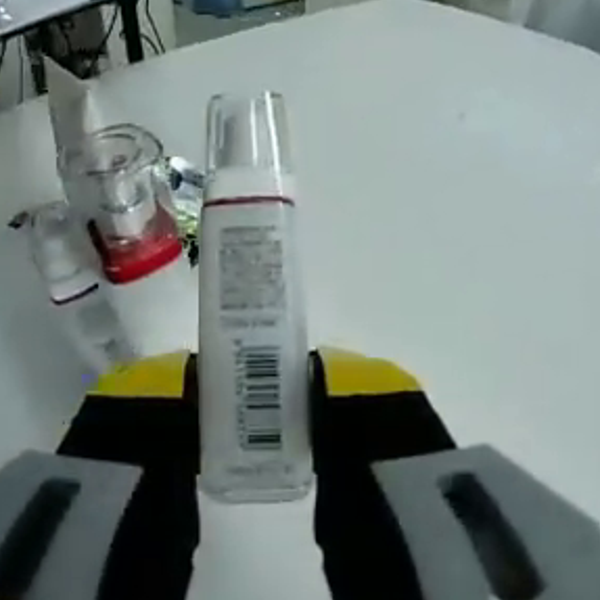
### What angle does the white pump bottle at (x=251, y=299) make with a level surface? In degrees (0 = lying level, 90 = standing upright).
24°

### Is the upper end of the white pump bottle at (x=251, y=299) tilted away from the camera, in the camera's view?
yep

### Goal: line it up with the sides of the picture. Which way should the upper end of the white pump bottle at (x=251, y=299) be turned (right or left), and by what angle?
turn it 1° right

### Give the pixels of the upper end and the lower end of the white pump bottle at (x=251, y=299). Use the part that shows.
(x=248, y=91) and (x=255, y=503)

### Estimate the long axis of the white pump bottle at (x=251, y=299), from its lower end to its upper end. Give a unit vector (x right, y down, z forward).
[-0.06, -0.96, 0.26]

